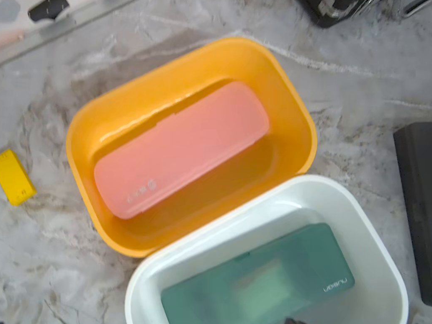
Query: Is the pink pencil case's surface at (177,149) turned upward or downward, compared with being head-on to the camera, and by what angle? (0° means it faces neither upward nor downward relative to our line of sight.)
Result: Upward by 17°
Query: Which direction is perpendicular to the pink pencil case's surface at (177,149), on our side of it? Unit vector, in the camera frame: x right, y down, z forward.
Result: [0.23, -0.25, -0.94]
